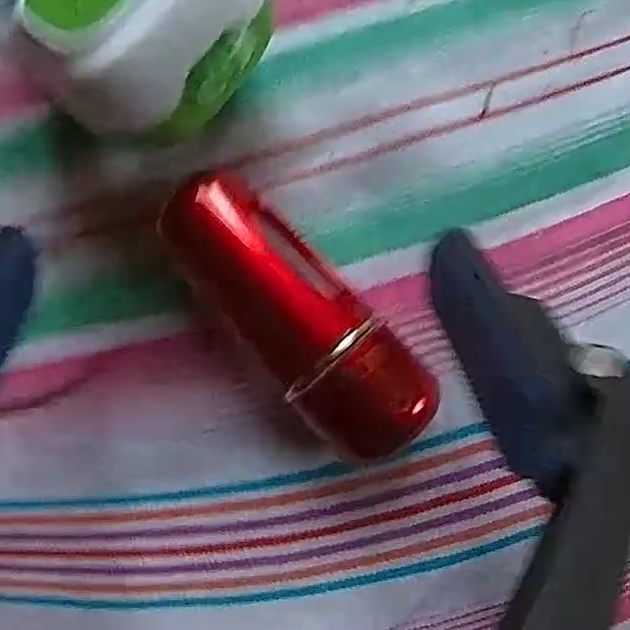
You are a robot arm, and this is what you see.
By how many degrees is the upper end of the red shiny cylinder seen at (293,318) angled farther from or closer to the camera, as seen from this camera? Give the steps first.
Ends: upper (185,183); lower (404,448)
Axis, lower to upper (right, down, forward): x=-0.63, y=-0.77, z=0.10
Result: 7° farther from the camera
